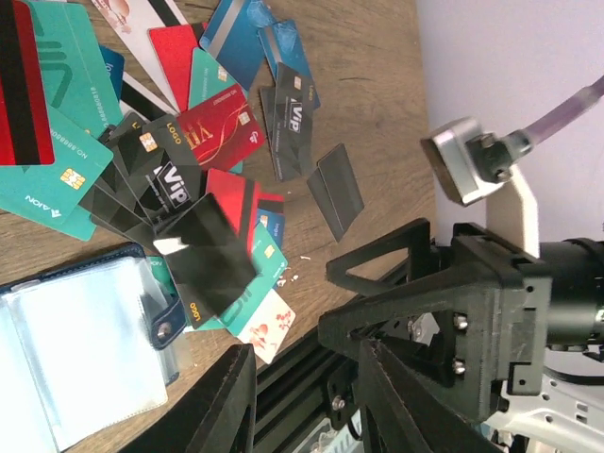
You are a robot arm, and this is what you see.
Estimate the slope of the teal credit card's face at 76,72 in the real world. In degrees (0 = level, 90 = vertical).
0°

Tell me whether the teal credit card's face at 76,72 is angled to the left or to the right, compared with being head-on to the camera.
To the right

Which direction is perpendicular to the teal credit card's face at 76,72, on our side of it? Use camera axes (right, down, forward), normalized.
x=0.75, y=0.01, z=-0.66

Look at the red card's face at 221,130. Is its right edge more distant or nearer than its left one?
More distant

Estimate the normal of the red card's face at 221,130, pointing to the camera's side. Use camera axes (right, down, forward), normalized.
x=0.76, y=0.00, z=-0.65

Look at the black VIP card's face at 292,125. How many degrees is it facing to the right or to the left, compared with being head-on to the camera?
To the right by 49°

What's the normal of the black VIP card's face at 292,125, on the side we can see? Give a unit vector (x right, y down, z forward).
x=0.76, y=0.01, z=-0.65

